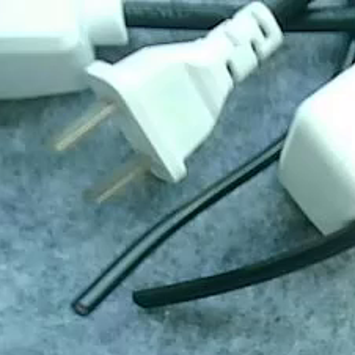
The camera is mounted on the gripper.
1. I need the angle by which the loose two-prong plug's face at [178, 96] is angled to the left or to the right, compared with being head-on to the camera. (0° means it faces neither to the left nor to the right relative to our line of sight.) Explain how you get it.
Normal (right, down, forward): (0.40, 0.06, -0.91)
Result: 24 degrees right.
